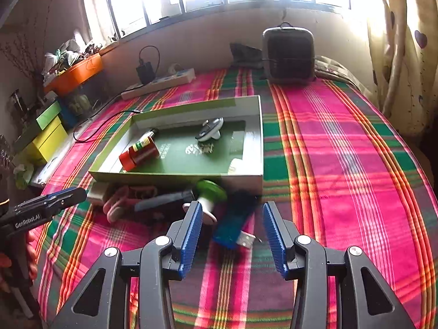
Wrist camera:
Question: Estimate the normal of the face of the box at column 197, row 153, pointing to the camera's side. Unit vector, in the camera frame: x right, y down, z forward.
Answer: (-0.21, -0.66, -0.72)

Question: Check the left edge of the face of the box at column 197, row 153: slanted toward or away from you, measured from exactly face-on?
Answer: Away from me.

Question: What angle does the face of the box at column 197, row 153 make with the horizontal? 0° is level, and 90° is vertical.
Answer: 2 degrees.

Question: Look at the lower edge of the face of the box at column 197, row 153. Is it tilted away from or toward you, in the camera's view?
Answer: Toward me.

